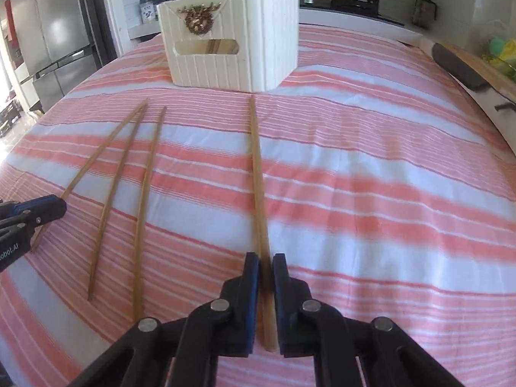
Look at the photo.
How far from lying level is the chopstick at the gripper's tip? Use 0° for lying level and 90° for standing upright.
1 degree
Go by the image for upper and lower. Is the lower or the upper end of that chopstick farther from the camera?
Upper
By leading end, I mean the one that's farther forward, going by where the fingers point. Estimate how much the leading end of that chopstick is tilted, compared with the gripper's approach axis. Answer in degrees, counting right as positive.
-5
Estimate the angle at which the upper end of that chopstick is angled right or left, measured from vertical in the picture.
Left by 5 degrees
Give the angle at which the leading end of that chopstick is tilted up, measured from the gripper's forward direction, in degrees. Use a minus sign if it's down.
37
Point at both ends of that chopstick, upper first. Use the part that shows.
251,95 and 272,351
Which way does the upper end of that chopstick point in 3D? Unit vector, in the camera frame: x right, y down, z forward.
x=-0.06, y=-0.77, z=0.63
